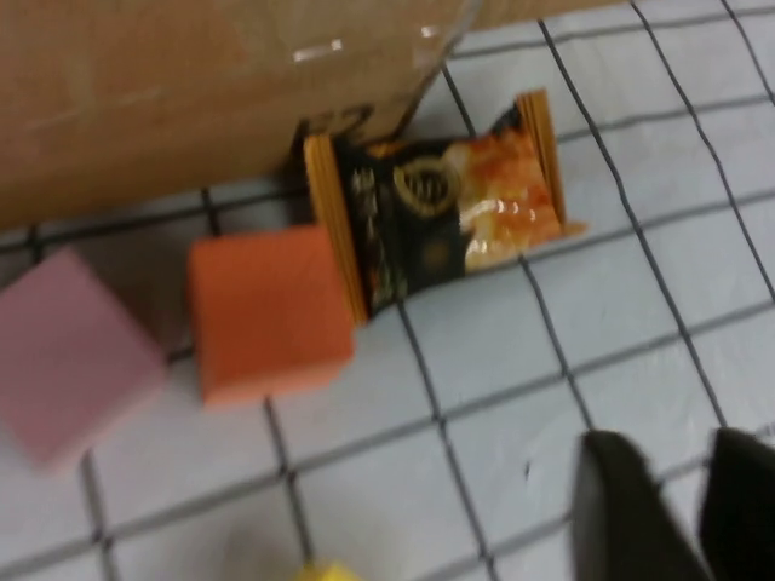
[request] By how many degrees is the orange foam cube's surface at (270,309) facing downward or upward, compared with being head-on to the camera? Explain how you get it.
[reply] Normal (right, down, forward): [0.27, -0.29, -0.92]
Result: upward by 16°
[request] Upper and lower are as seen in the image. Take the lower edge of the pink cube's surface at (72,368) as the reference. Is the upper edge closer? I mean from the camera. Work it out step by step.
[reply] Normal (right, down, forward): [0.45, 0.25, -0.86]
Result: yes
